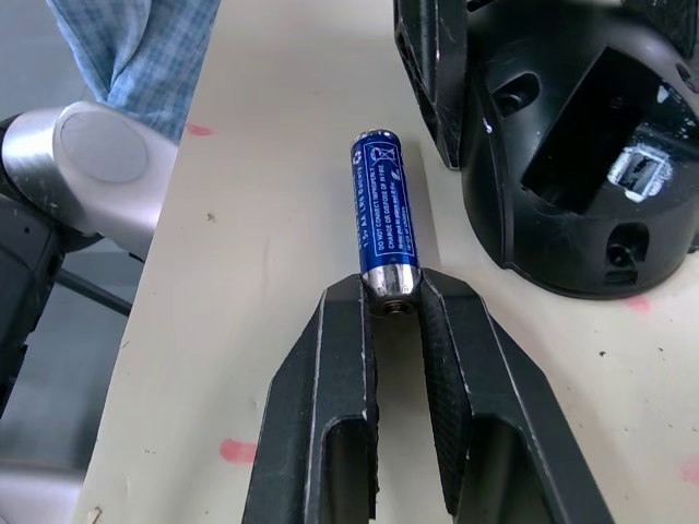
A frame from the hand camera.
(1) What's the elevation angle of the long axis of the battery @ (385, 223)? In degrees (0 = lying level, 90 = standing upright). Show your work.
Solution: Ends: lower (396, 314); upper (374, 129)
Axis, upper to lower (right, down, forward): x=0.06, y=0.89, z=-0.45
Up: x=0.00, y=-0.48, z=-0.88
Result: 1 degree.
